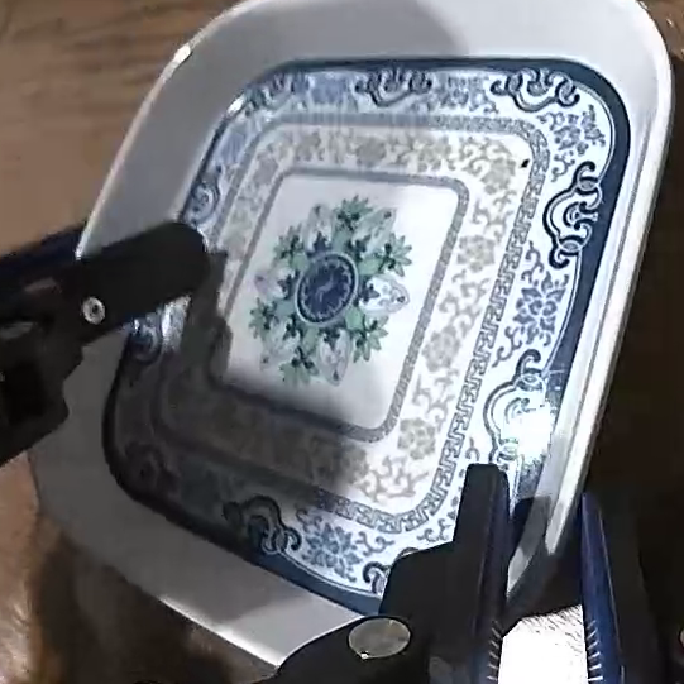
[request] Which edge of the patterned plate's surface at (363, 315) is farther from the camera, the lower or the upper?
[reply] The upper edge
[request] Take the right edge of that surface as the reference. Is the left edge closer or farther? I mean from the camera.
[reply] Farther
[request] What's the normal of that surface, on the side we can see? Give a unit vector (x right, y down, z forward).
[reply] (-0.58, -0.22, -0.79)
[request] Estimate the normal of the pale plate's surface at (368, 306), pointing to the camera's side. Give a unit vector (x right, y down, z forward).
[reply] (-0.58, -0.22, -0.79)
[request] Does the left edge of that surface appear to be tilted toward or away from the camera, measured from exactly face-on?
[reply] Away
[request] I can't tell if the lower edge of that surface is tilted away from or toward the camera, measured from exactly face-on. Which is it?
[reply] Toward
